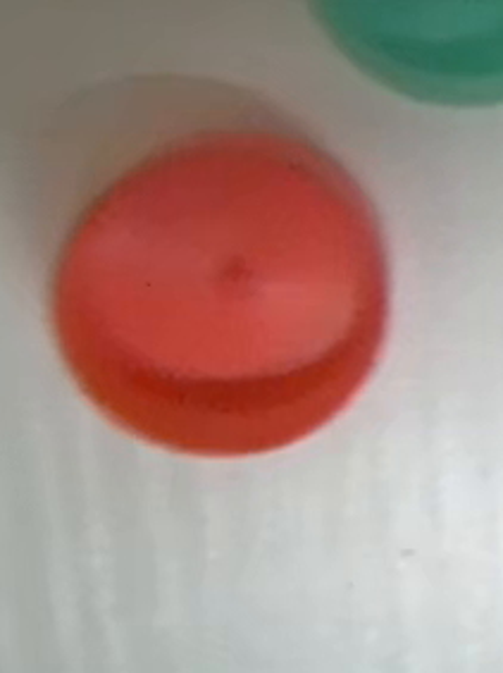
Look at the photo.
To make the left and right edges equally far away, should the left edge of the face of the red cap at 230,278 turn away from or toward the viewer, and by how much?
Turn it 8° toward the viewer.
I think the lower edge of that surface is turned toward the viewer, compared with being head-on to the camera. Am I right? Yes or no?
No.
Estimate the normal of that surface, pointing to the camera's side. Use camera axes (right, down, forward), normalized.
x=-0.12, y=0.34, z=-0.93
